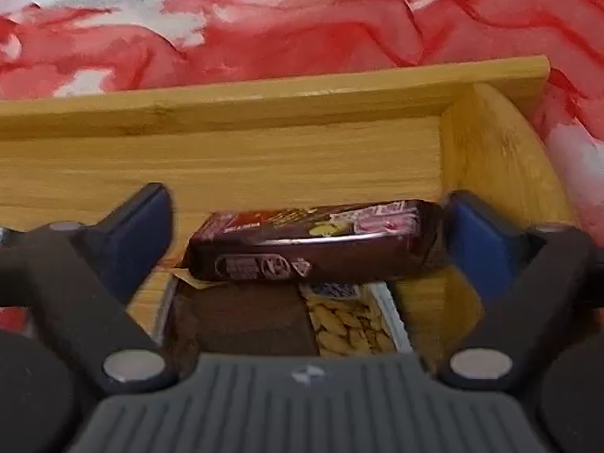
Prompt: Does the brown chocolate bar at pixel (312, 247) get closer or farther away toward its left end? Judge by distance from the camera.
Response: Farther away

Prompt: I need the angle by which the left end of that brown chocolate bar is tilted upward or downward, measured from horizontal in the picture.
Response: 3° down

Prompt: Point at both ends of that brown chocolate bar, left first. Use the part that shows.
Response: (183, 250) and (441, 237)

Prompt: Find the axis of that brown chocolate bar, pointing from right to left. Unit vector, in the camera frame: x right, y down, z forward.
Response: (-0.96, 0.05, 0.28)

